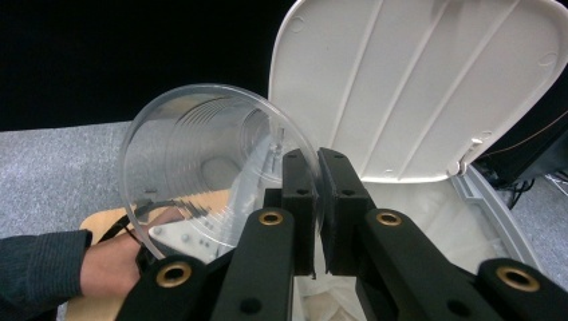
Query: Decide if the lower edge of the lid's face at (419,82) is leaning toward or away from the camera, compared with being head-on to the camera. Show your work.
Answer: Normal (right, down, forward): [-0.03, 0.74, -0.67]
Result: Away
